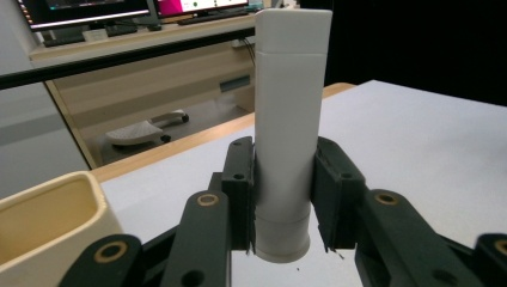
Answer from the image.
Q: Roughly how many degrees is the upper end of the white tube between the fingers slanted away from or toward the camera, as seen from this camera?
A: Toward the camera by 20°.
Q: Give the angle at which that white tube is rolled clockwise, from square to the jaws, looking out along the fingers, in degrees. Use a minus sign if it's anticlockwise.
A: 1
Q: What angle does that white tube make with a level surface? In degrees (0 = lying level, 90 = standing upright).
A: 76°.
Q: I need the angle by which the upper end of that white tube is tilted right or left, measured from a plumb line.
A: Right by 7°.
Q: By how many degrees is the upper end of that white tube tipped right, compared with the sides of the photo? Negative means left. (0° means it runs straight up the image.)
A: 3
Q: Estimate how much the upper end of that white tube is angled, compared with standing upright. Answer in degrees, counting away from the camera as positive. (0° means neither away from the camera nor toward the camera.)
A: 13
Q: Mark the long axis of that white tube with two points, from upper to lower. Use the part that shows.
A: 292,10 and 280,262
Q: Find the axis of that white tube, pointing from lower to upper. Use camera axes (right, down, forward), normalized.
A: [0.01, -0.96, -0.30]
